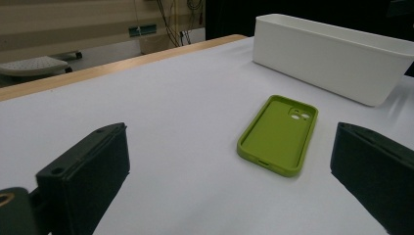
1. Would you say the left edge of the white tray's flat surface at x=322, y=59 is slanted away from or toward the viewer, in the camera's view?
Away from the viewer
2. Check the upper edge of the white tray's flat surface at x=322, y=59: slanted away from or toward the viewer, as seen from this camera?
Toward the viewer
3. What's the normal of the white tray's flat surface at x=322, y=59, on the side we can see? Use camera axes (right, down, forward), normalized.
[-0.71, 0.43, -0.56]
